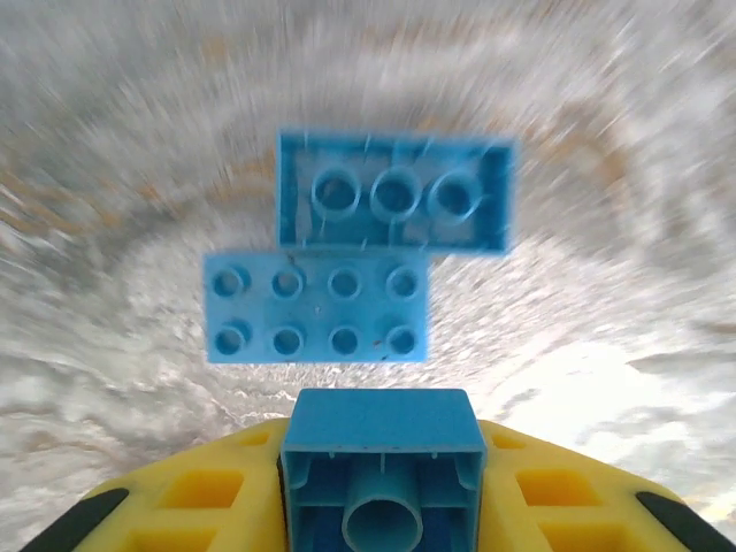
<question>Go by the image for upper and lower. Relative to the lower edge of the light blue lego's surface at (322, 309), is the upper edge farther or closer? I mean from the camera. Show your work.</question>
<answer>Normal (right, down, forward): [0.04, 0.15, -0.99]
Result: closer</answer>
